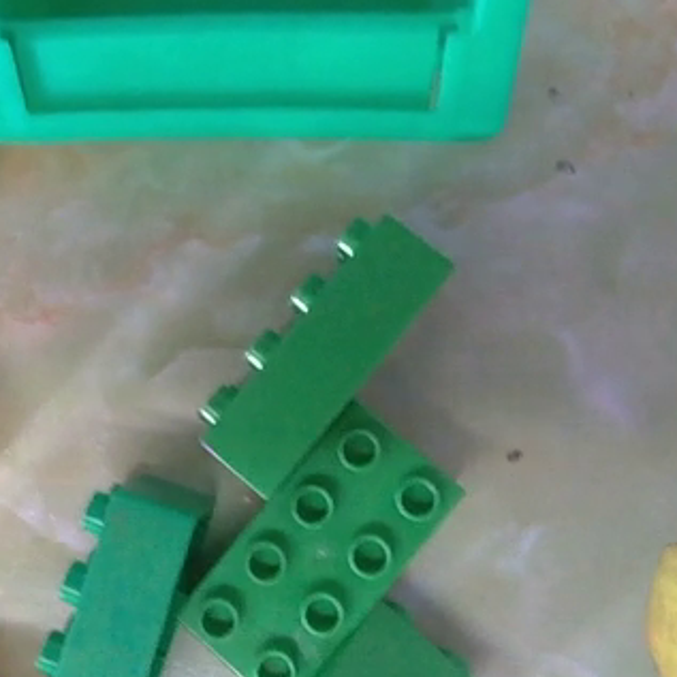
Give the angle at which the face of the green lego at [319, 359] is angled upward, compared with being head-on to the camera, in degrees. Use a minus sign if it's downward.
2
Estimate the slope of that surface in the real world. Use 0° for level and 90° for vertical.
1°.
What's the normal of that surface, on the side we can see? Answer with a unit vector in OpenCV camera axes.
(0.01, -0.06, -1.00)
